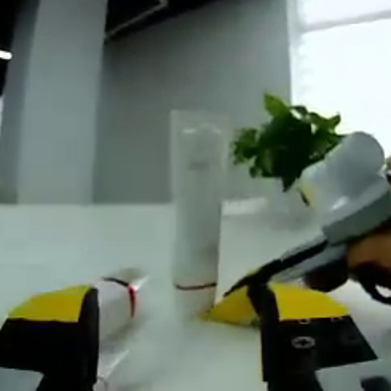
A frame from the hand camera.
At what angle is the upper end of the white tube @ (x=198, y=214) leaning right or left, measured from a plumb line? 1 deg left
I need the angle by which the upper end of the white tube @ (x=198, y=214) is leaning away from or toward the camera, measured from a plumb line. 3 deg toward
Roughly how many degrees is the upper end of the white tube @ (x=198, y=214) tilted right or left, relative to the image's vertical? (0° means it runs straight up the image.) 2 deg right
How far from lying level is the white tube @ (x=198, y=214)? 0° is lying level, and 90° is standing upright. 87 deg
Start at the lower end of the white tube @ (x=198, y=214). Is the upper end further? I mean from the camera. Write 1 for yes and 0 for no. 0
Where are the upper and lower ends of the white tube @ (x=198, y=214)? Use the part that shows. (x=200, y=112) and (x=194, y=316)
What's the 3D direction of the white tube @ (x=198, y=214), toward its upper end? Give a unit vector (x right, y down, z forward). (0.02, -0.99, -0.12)
